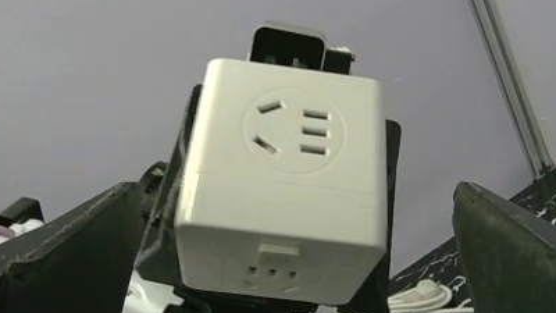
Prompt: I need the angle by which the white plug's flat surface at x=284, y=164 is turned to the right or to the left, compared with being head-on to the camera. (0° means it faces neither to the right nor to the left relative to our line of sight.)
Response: 6 deg to the right

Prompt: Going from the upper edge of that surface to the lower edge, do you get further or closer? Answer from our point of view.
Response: closer

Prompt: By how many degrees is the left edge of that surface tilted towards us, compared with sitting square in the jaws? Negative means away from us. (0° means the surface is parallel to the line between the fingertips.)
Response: 7

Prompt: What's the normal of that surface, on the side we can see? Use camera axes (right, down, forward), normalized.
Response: (0.08, -0.49, -0.87)

